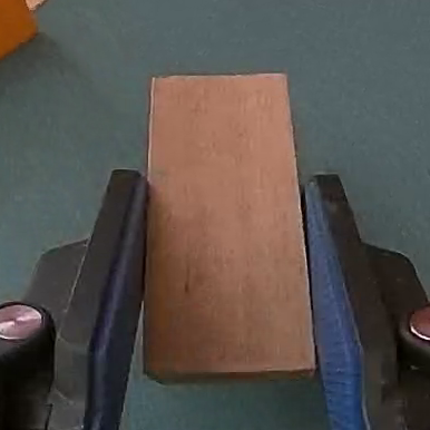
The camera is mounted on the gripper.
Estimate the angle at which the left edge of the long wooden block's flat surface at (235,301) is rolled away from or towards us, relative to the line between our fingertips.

away by 2°

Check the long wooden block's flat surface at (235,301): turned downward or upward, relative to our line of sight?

up

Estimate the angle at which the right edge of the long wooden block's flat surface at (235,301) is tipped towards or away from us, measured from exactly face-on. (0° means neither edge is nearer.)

towards by 1°

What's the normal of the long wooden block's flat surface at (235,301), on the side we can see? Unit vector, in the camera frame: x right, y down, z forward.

[-0.05, -0.39, -0.92]

